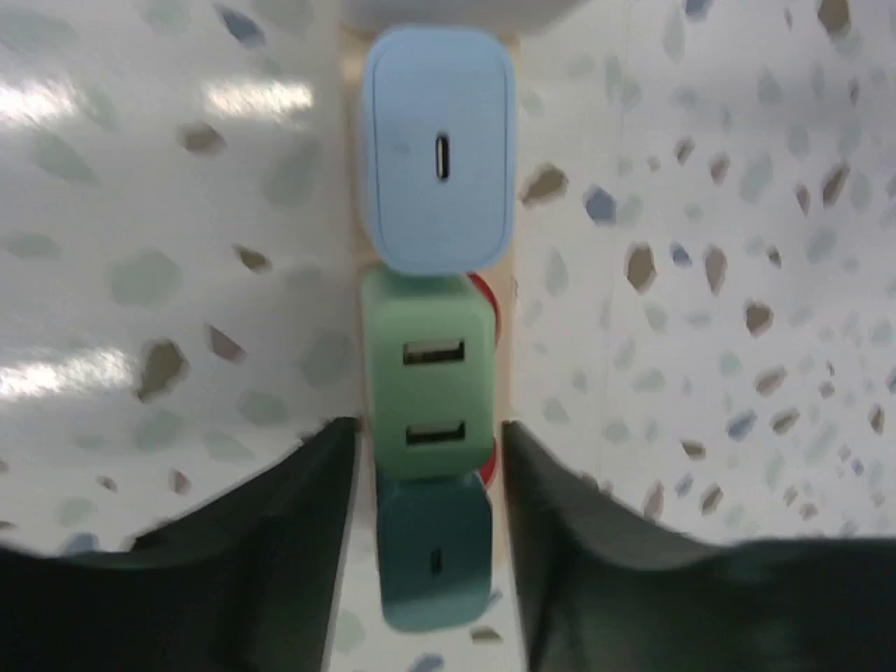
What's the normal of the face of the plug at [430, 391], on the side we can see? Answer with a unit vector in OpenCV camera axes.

x=0.18, y=0.29, z=-0.94

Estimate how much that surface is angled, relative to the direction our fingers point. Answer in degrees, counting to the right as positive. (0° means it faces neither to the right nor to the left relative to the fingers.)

12

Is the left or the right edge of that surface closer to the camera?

the left edge

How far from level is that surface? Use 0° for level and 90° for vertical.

11°

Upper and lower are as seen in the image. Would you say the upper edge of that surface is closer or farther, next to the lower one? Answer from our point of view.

closer

